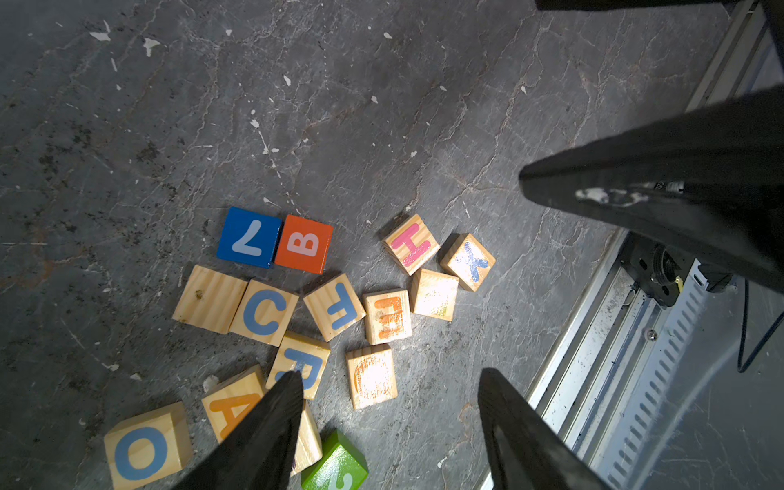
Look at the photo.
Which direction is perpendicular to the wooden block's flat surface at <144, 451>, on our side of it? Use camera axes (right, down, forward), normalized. (0.27, -0.04, -0.96)
